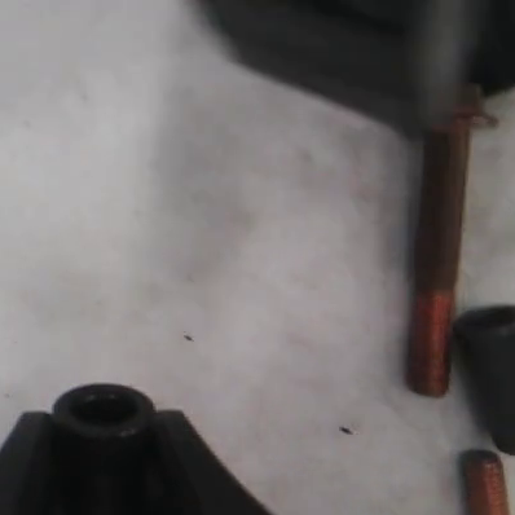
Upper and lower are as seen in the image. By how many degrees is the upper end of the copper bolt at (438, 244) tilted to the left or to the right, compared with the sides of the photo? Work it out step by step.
Ends: upper (450, 88); lower (426, 395)
Result: 4° right

